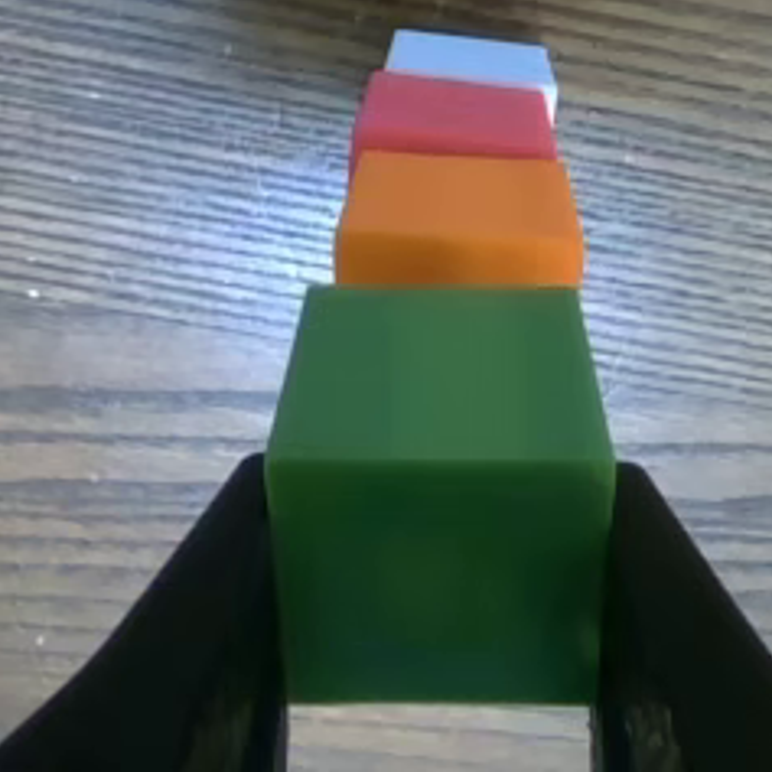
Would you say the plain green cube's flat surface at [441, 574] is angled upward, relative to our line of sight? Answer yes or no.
no

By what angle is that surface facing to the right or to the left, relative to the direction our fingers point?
to the right by 2 degrees

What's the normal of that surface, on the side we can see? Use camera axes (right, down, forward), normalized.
x=-0.02, y=0.41, z=-0.91

